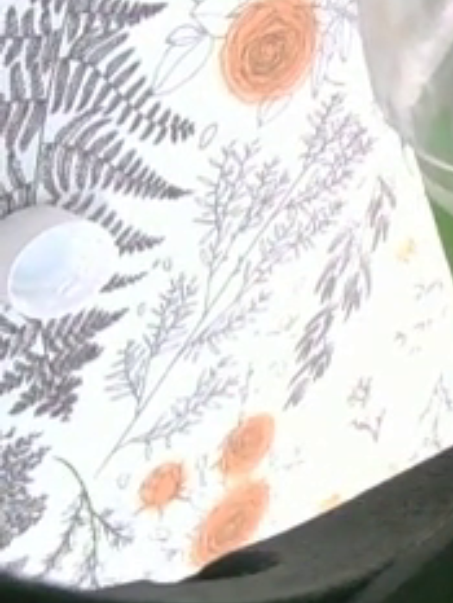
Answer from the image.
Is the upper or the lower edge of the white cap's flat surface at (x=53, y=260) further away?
Lower
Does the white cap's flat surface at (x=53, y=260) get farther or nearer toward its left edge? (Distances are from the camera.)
Nearer
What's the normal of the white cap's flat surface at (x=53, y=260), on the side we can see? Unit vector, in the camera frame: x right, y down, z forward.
[0.68, 0.43, -0.59]
